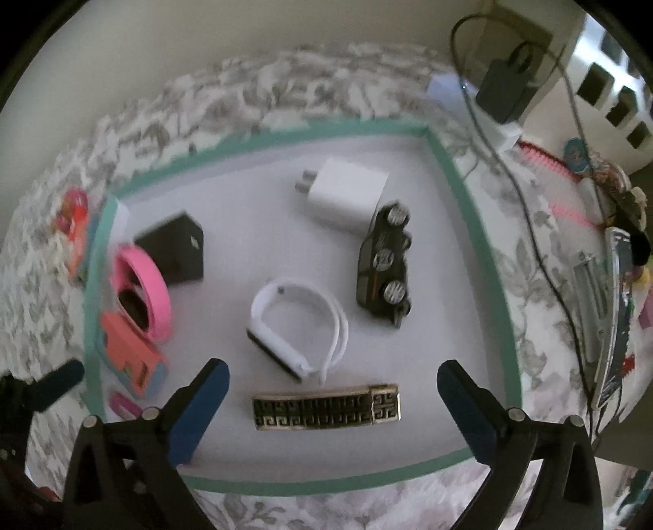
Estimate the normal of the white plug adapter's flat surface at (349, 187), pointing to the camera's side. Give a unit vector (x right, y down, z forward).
x=-0.05, y=-0.34, z=-0.94
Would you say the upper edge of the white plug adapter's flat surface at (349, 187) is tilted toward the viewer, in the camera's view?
no
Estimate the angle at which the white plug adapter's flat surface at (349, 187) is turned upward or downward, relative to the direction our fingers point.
up by 30°
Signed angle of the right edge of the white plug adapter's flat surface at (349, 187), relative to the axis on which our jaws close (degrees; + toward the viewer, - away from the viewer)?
2
